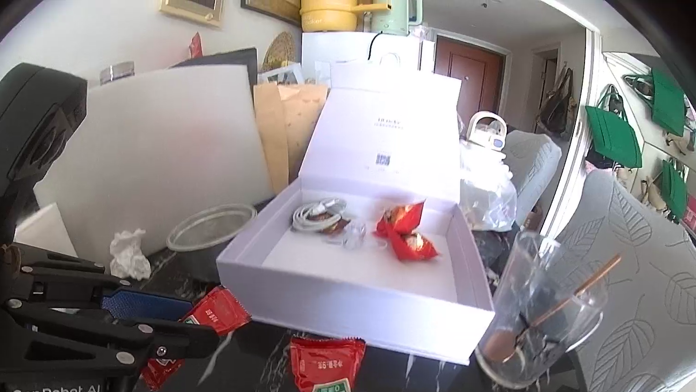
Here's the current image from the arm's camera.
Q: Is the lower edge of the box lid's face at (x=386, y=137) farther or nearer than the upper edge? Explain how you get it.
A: Normal (right, down, forward): x=-0.05, y=-0.55, z=-0.83
Result: Nearer
